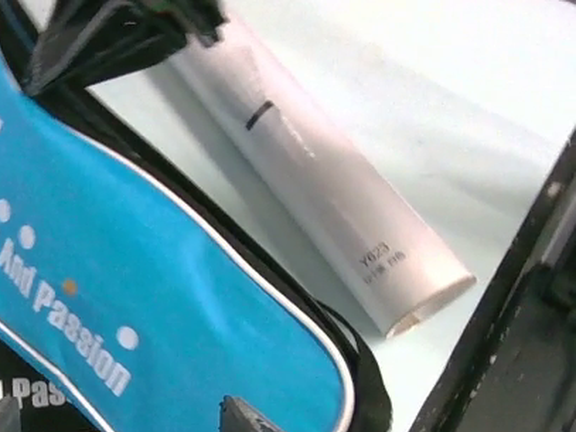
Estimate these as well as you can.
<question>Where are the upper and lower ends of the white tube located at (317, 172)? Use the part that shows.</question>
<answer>(197, 31) and (434, 313)</answer>
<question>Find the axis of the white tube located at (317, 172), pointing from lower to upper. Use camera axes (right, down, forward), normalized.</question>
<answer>x=-0.56, y=-0.72, z=0.41</answer>
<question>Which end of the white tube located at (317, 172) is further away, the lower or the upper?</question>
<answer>Upper.</answer>
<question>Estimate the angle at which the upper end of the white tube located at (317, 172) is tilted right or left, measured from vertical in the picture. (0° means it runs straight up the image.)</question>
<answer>Left by 40°.</answer>
